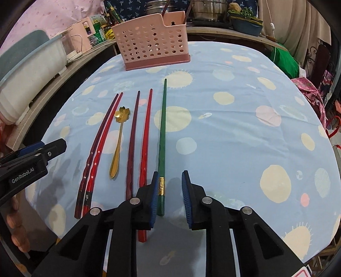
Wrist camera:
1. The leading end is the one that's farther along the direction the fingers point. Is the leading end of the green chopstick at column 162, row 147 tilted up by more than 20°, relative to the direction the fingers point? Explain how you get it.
Ends: upper column 165, row 78; lower column 161, row 216
Axis, lower to upper (right, down, forward): (-0.01, -0.80, 0.60)
Fingers: (0.00, -0.22, 0.98)
Result: Yes.
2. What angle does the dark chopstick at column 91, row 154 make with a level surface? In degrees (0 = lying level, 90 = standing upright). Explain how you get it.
Ends: upper column 118, row 93; lower column 77, row 218
Axis, lower to upper (right, down, forward): (0.03, -0.80, 0.59)
Up: (-0.15, -0.58, -0.80)
Result: 1°.
